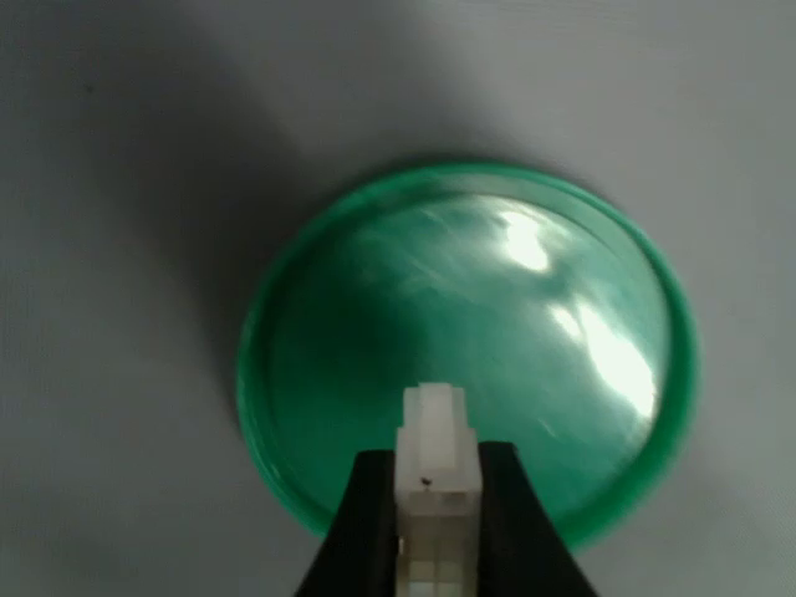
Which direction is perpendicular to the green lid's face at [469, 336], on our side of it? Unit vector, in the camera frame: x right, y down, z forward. (-0.01, 0.38, -0.93)
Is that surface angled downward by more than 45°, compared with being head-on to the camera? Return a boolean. False
